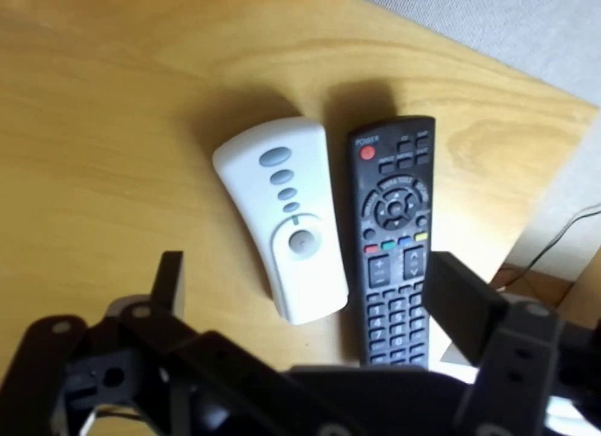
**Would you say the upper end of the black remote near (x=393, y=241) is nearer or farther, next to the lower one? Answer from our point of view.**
Nearer

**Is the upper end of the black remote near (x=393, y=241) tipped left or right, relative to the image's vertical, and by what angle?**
1 degree right

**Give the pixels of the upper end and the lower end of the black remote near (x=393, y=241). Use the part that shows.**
(x=394, y=117) and (x=391, y=369)

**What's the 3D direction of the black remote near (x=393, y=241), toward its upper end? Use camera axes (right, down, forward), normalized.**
[-0.08, -0.89, -0.44]

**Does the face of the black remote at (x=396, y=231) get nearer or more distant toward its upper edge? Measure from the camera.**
Nearer

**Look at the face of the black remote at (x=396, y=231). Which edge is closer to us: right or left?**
Left

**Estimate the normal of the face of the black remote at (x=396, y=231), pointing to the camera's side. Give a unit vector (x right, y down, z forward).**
[0.32, 0.39, -0.86]

